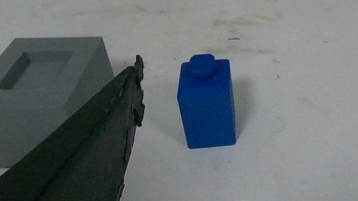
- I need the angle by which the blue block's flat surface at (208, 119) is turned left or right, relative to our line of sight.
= 1° left
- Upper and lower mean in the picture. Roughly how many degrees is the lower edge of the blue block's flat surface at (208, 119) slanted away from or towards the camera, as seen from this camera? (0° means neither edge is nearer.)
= 50° away
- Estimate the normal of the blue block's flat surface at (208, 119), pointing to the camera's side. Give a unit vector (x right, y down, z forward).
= (-0.06, 0.74, -0.67)
